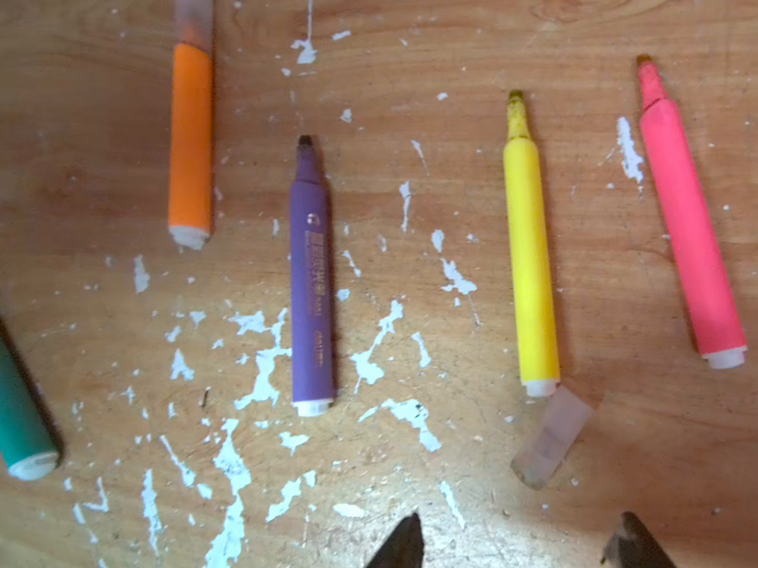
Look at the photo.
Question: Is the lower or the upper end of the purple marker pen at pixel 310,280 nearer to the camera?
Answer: the lower end

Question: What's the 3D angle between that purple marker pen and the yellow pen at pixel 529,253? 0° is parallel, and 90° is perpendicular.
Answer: 2 deg

